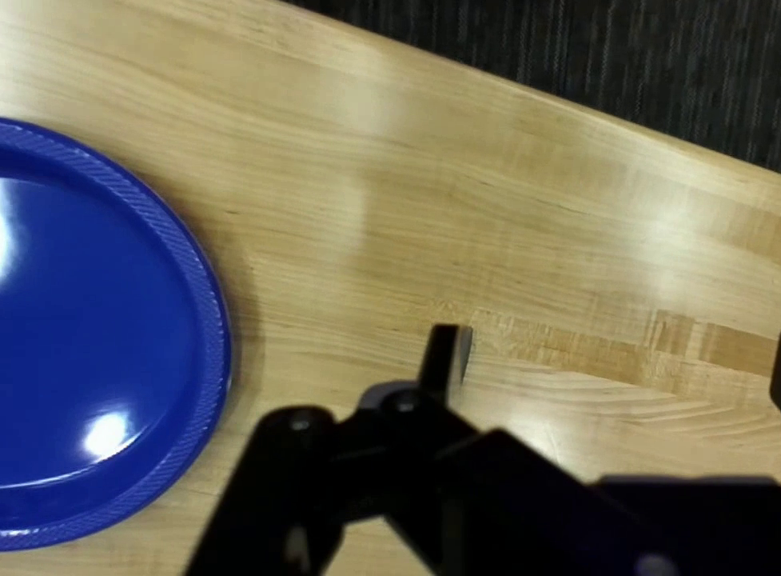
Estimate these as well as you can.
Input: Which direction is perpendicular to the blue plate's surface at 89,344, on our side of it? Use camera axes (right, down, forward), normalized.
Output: x=-0.02, y=0.20, z=-0.98
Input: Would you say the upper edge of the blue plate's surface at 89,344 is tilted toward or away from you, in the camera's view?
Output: Toward
